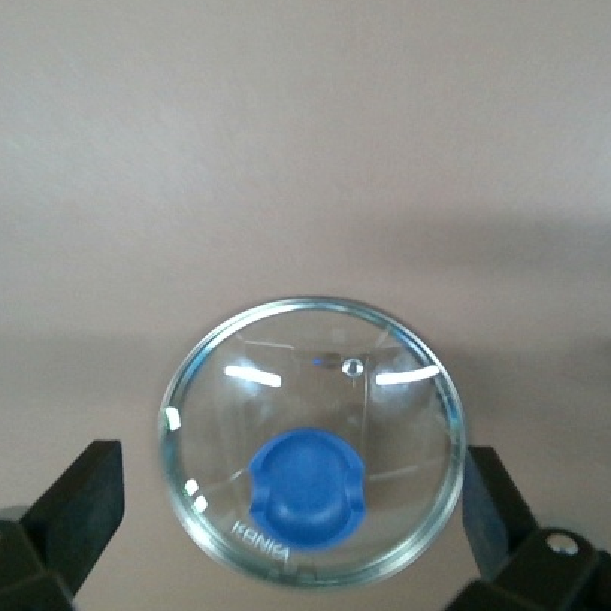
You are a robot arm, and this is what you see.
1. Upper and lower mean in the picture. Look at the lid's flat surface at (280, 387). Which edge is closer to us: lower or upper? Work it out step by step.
Normal (right, down, forward): (-0.05, 0.19, -0.98)
Result: Upper.
